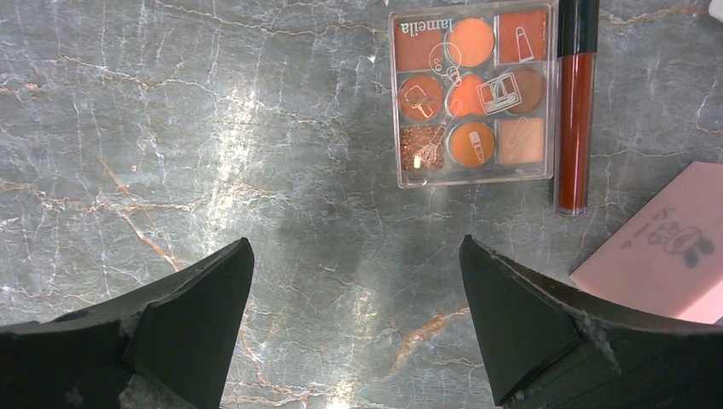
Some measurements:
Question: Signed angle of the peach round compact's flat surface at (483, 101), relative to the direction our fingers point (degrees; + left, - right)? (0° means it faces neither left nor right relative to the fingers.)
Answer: 5

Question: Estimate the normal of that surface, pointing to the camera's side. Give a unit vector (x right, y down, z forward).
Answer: (-0.07, 0.25, -0.97)

